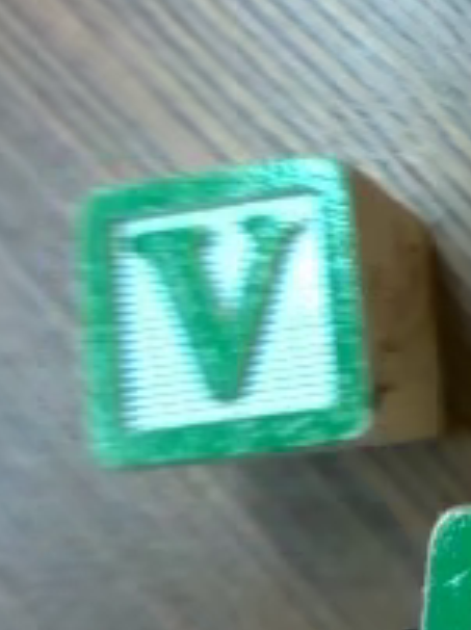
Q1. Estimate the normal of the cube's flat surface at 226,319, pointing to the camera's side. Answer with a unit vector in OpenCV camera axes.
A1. (-0.44, -0.09, -0.89)

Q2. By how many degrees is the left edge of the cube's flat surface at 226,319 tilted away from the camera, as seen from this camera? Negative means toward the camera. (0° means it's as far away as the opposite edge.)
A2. 27

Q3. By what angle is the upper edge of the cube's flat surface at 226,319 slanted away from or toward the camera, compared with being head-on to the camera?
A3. Away from the camera by 6°.

